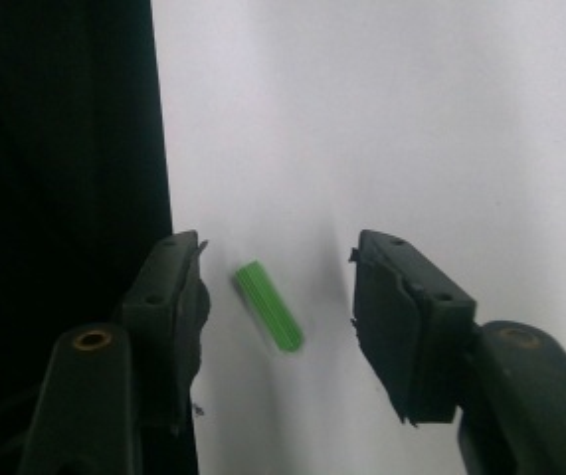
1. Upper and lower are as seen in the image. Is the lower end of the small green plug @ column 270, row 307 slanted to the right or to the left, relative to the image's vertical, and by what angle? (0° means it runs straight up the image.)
Right by 31 degrees.
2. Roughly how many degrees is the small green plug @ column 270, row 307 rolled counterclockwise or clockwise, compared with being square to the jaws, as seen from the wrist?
CCW by 33 degrees.
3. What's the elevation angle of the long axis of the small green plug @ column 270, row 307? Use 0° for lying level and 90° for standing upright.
2 degrees.
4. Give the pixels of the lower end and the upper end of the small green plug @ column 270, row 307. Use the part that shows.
column 296, row 350 and column 245, row 265
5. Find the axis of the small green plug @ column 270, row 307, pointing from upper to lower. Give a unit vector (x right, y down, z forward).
(0.52, 0.85, 0.03)
